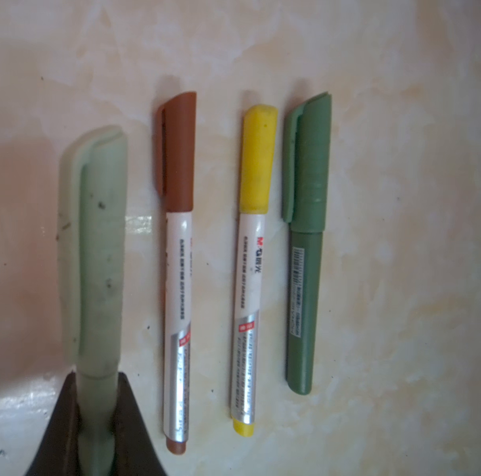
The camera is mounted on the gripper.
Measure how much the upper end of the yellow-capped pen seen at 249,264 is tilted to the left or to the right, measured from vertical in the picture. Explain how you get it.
Ends: upper 260,104; lower 238,434
Result: Right by 4°
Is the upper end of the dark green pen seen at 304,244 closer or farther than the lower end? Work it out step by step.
Ends: upper 309,96; lower 299,394
Axis, lower to upper (right, down, forward): x=0.00, y=-0.98, z=-0.20
Result: Closer
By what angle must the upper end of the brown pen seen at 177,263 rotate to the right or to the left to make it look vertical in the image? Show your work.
Ends: upper 176,93; lower 178,454
Result: 0°
